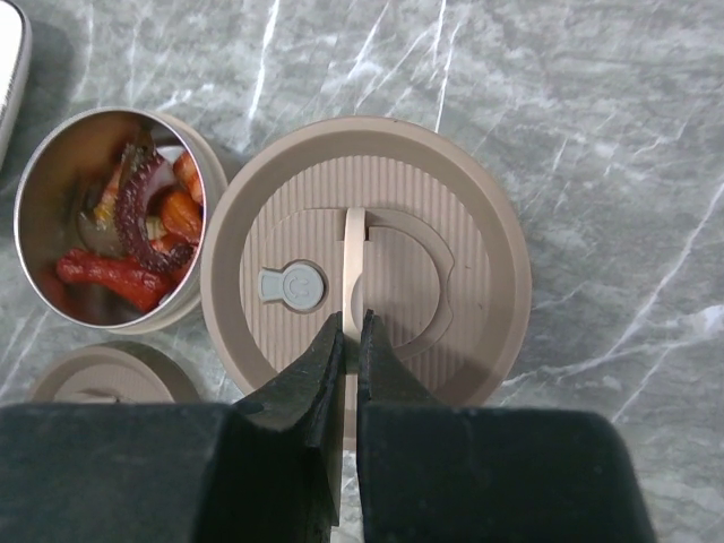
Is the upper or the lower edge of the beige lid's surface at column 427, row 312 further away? the lower edge
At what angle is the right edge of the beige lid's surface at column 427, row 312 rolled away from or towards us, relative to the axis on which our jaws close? 7 degrees towards us
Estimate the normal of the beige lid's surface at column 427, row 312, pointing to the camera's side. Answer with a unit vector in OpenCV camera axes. [-0.16, 0.08, -0.98]
